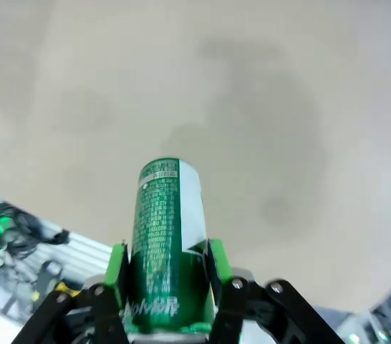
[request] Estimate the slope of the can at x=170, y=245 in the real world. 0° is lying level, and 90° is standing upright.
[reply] 68°.
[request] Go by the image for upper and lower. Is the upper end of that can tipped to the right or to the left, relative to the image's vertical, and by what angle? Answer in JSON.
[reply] {"direction": "none", "degrees": 0}
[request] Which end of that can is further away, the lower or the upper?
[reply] The upper end.
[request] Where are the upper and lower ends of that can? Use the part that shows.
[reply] x=169, y=158 and x=170, y=333
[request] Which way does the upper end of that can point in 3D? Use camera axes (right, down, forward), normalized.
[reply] [-0.07, -0.70, 0.71]
